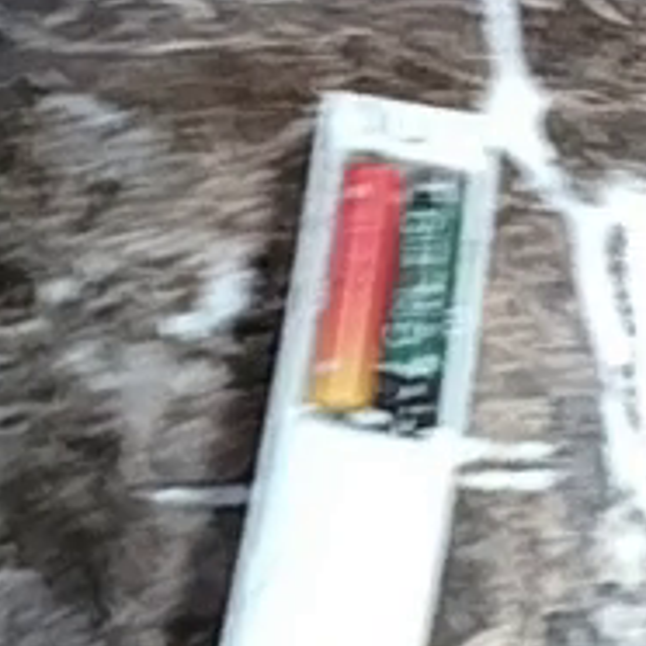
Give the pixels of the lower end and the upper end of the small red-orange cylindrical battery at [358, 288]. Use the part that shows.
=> [340, 413] and [374, 163]
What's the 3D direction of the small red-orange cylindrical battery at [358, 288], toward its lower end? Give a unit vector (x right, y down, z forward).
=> [-0.14, 0.93, -0.33]
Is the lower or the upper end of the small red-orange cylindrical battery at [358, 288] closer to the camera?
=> Lower.
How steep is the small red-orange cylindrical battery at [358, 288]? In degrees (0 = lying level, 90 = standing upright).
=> 1°.
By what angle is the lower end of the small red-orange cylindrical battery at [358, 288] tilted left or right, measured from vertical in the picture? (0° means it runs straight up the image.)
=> 8° left.
